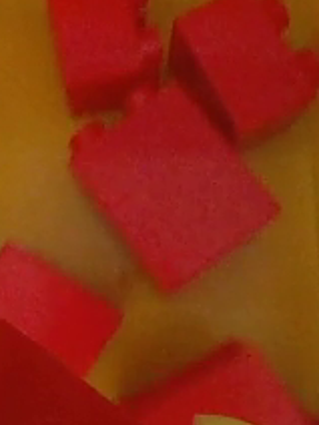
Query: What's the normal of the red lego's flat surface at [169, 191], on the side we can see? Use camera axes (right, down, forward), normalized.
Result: [0.04, -0.11, -0.99]
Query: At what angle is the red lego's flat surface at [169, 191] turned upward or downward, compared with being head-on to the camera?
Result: 8° up
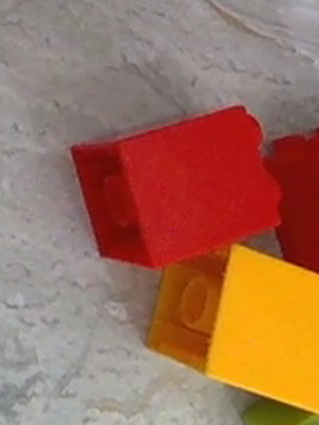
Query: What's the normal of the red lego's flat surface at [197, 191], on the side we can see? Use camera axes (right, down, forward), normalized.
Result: [0.44, 0.02, -0.90]
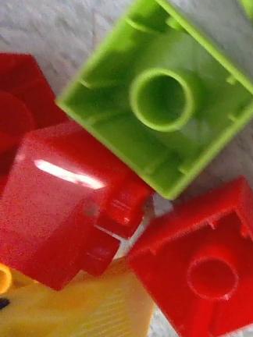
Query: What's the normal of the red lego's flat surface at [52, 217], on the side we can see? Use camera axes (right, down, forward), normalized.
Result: [-0.15, 0.20, -0.97]
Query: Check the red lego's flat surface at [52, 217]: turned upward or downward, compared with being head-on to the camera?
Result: Down
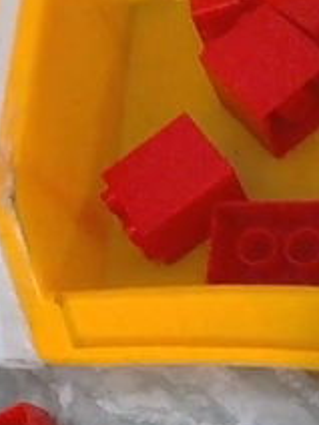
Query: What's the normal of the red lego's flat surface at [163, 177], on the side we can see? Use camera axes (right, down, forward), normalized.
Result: [-0.29, -0.36, -0.89]
